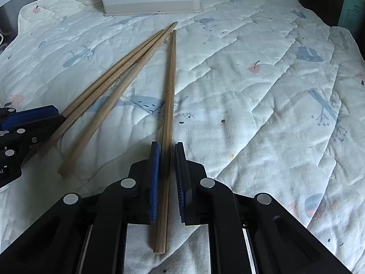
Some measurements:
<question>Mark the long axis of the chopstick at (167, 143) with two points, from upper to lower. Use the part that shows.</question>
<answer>(173, 30) and (159, 253)</answer>
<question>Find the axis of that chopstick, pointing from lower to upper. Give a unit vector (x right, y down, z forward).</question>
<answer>(0.01, -0.87, 0.50)</answer>
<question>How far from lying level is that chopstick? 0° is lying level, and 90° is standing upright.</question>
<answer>1°.</answer>
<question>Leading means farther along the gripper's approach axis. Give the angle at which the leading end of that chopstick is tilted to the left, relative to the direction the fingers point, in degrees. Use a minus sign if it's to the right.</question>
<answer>-4</answer>
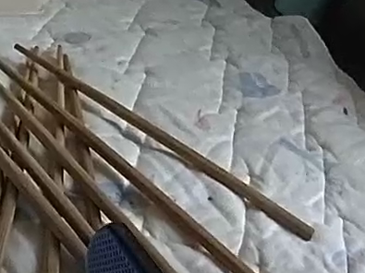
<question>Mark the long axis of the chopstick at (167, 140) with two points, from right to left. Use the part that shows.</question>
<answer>(312, 238) and (16, 46)</answer>
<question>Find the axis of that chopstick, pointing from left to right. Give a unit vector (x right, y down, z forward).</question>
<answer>(0.84, 0.51, -0.15)</answer>
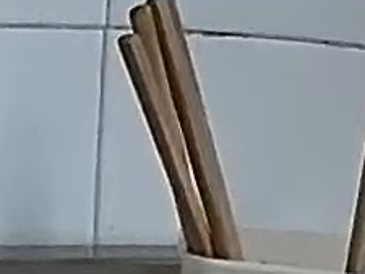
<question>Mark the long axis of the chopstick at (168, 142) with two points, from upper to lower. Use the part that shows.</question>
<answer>(131, 29) and (205, 256)</answer>
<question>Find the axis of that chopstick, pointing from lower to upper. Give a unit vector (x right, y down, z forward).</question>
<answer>(-0.27, -0.88, -0.39)</answer>
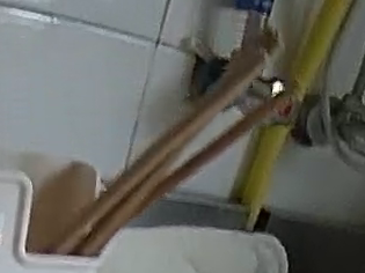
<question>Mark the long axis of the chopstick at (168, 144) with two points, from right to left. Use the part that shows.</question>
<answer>(281, 40) and (58, 253)</answer>
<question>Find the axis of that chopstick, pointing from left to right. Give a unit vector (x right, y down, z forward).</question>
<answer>(0.68, -0.68, -0.26)</answer>
